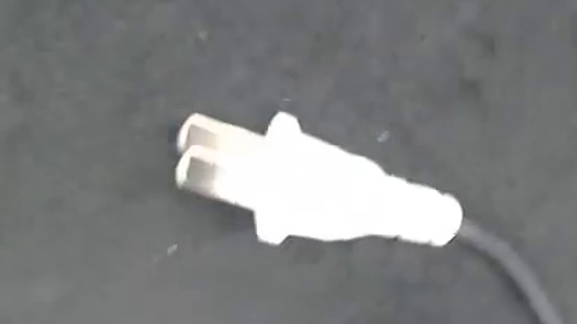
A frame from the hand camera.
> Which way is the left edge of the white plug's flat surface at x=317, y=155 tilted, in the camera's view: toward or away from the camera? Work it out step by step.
Normal (right, down, forward): (0.12, 0.25, -0.96)
Result: toward
